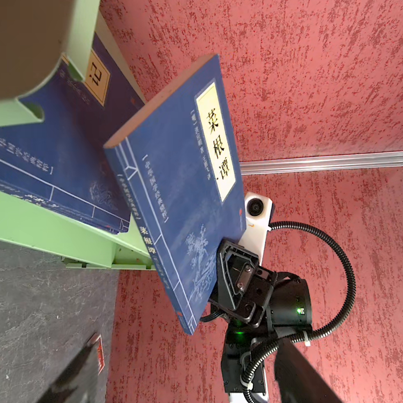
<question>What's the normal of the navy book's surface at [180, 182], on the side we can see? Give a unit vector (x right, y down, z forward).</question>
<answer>(0.86, 0.17, -0.49)</answer>
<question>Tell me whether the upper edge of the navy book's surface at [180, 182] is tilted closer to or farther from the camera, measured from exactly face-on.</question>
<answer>closer</answer>
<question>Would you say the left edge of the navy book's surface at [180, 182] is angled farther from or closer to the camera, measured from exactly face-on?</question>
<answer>closer</answer>
